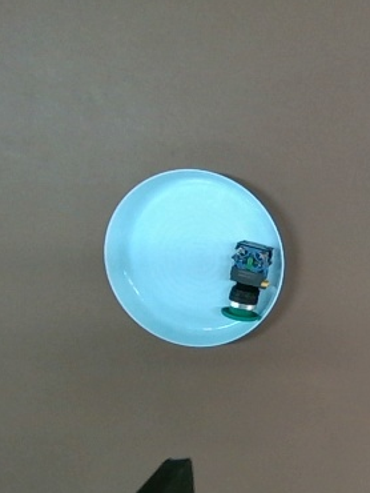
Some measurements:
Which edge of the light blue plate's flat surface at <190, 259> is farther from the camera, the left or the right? The left edge.
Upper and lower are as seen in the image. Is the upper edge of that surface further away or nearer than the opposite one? Nearer.
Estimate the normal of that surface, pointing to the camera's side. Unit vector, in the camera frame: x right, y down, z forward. (-0.37, 0.14, -0.92)
